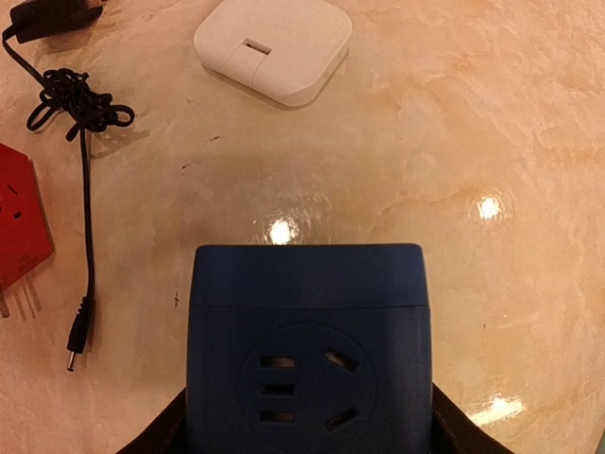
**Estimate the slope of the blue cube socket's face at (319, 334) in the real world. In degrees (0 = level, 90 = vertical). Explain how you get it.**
Normal (right, down, forward): [-0.05, -0.35, -0.94]
Up: [0.03, -0.12, -0.99]
Result: 14 deg

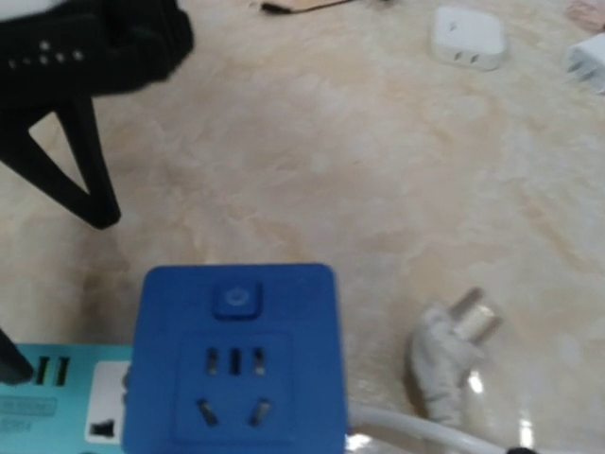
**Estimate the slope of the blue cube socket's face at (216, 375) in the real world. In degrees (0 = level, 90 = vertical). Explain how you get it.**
Normal (right, down, forward): [0.03, -0.60, -0.80]
Up: [0.00, -0.58, -0.81]
Result: 2 deg

